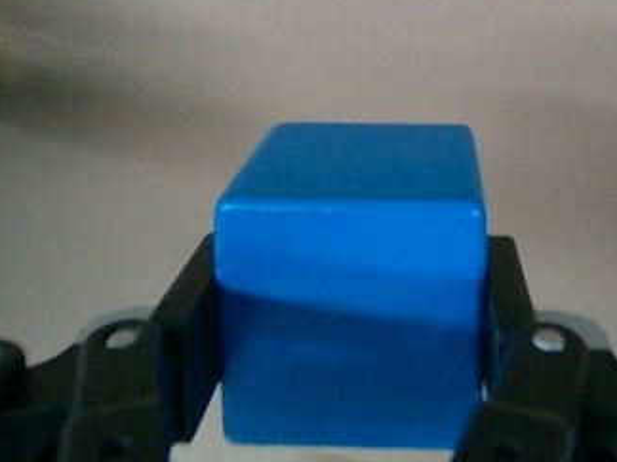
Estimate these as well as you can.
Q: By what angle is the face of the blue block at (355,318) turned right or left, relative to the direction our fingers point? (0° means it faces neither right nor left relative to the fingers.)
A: left by 2 deg
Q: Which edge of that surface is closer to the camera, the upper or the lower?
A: the upper edge
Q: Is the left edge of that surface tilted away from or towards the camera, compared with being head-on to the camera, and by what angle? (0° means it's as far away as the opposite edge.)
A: away from the camera by 7 deg
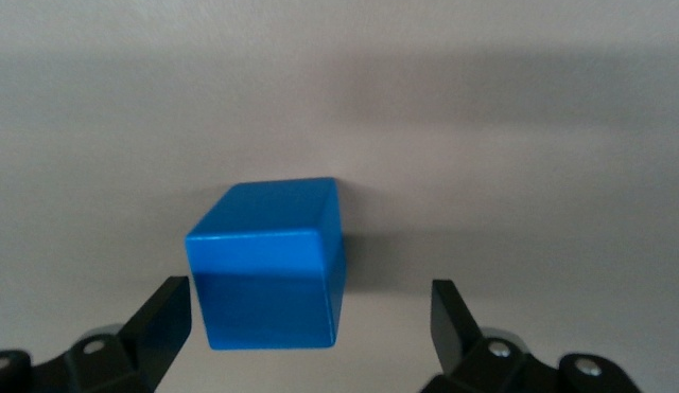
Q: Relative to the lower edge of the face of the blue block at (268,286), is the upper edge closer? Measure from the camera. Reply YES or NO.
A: YES
